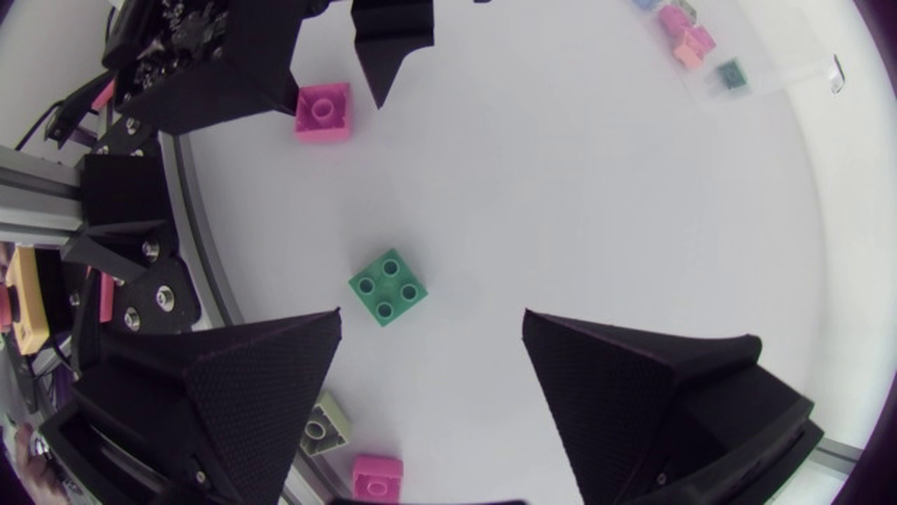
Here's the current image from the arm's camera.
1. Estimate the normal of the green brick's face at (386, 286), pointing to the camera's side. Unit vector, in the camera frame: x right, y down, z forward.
[0.12, -0.02, -0.99]
